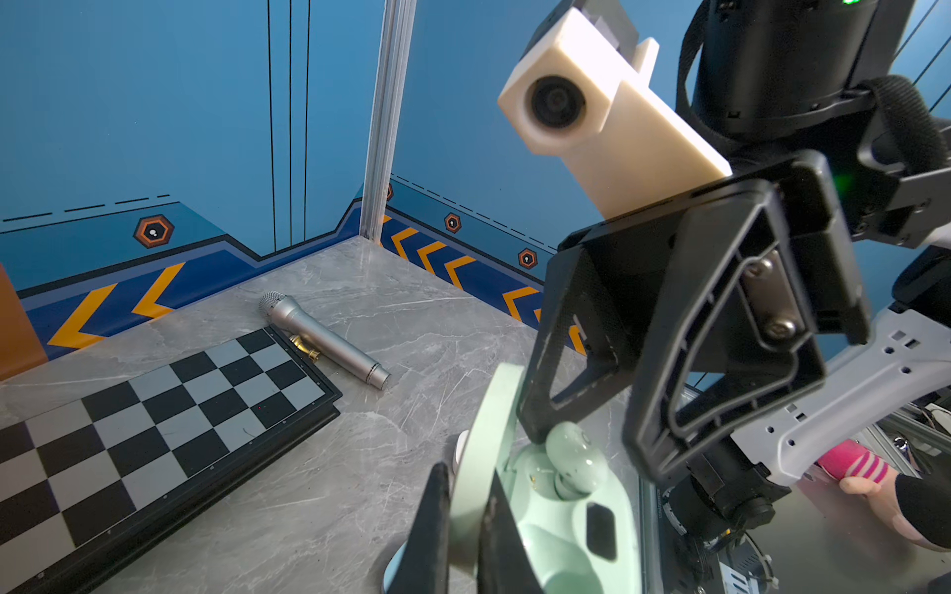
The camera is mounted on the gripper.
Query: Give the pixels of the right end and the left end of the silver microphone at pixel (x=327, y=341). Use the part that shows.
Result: (x=386, y=382) and (x=262, y=296)
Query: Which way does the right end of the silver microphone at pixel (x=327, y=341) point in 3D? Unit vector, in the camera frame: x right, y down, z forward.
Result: (0.86, 0.49, -0.13)
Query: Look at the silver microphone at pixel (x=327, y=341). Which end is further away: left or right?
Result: the left end
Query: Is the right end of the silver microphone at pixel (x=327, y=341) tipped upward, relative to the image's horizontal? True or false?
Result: false
